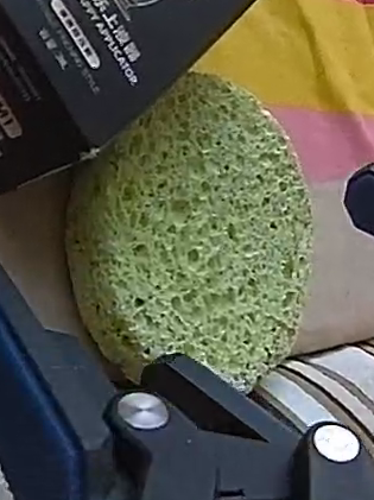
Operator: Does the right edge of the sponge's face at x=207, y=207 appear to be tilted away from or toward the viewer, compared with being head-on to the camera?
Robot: Away from the viewer
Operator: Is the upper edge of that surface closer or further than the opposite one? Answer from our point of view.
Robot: Further
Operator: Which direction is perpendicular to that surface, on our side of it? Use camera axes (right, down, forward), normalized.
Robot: [0.70, -0.13, -0.70]
